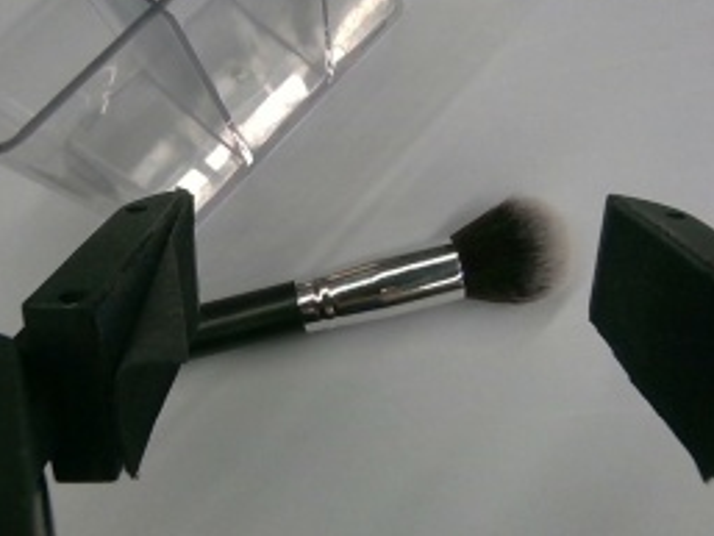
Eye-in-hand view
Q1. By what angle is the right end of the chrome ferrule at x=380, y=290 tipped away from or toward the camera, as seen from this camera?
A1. 0 degrees

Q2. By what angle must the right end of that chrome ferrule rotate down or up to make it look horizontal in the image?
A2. Turn it down by 14 degrees

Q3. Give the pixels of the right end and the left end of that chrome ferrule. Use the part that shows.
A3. x=461, y=269 and x=299, y=309

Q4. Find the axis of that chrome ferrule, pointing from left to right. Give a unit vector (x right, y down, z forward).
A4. x=0.97, y=-0.24, z=-0.03

